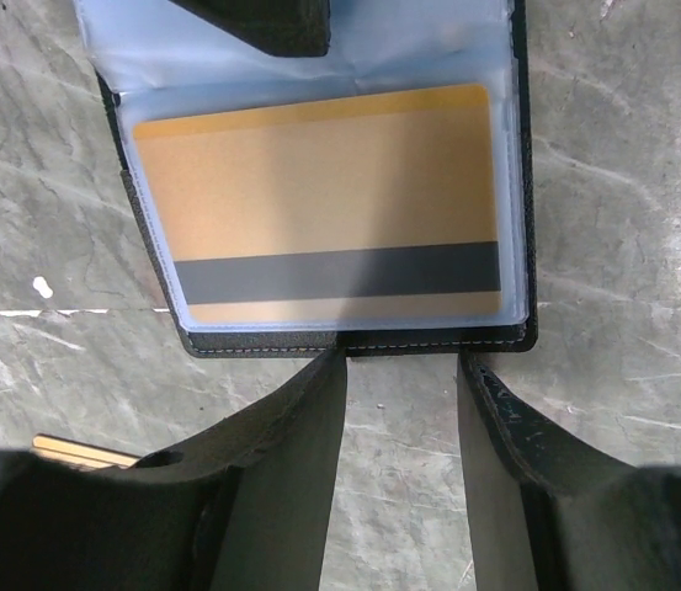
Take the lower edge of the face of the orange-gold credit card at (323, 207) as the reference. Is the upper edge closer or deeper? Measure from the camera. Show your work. Normal (right, down, forward): [-0.29, 0.41, -0.86]
Result: closer
